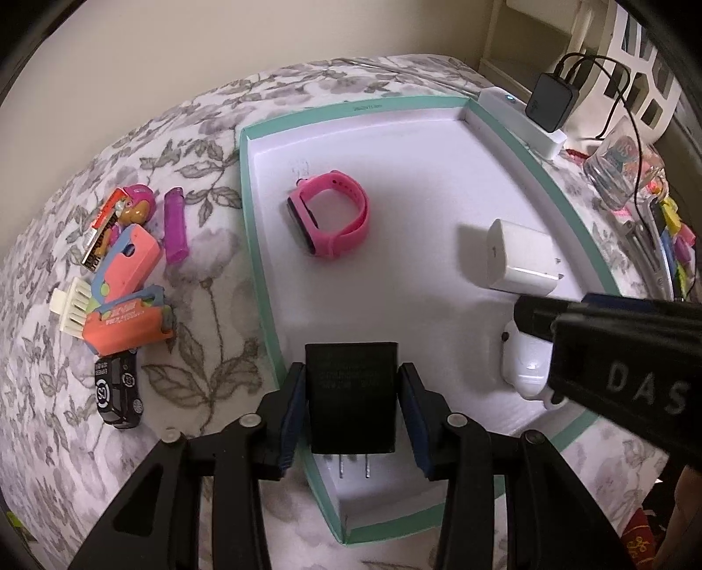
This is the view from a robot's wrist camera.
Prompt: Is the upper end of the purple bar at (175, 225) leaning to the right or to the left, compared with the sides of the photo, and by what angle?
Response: 2 deg left

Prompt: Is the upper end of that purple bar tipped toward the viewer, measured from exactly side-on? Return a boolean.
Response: False

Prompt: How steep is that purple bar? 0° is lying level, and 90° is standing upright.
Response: 1 deg

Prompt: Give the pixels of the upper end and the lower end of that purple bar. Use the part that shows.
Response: (174, 187) and (177, 263)

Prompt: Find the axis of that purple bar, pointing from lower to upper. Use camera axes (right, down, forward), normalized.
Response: [-0.41, -0.84, 0.36]

